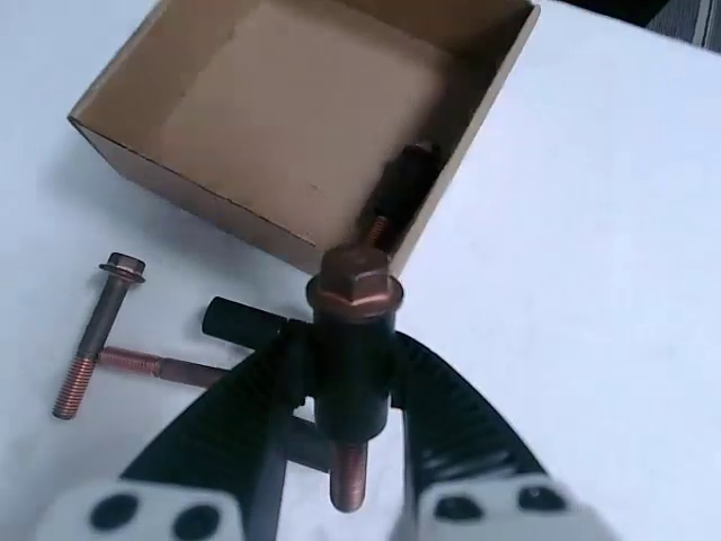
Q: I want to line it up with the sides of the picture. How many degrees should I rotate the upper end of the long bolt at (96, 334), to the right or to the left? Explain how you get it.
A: Ends: upper (129, 256); lower (61, 418)
Result: Turn it to the left by 23°
